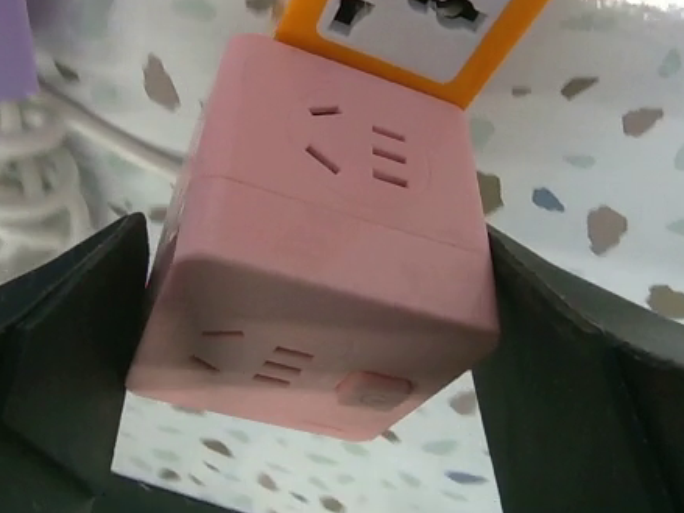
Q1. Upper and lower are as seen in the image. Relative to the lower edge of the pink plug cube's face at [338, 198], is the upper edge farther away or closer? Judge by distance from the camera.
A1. farther away

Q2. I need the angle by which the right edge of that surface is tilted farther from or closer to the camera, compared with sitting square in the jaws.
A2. farther from the camera by 20 deg

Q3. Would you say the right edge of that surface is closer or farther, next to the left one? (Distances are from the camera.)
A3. farther

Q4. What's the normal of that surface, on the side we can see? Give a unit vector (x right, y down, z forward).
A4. x=0.38, y=-0.50, z=-0.78

